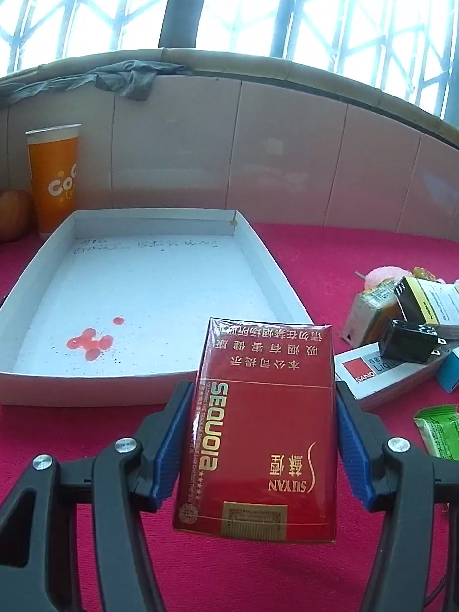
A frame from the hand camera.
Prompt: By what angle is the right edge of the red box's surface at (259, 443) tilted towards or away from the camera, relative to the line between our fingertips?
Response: 0 degrees.

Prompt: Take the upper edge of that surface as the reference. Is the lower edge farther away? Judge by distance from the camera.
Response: No.

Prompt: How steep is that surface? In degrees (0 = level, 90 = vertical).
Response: 18 degrees.

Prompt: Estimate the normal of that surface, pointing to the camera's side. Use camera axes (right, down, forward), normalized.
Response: (-0.07, -0.63, -0.77)

